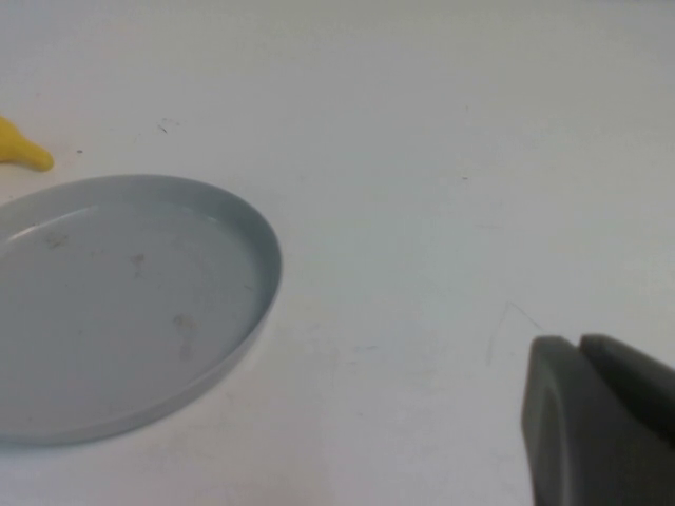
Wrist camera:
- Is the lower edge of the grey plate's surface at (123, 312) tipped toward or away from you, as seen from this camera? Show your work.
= Normal (right, down, forward): (0.00, -0.77, -0.63)
Result: toward
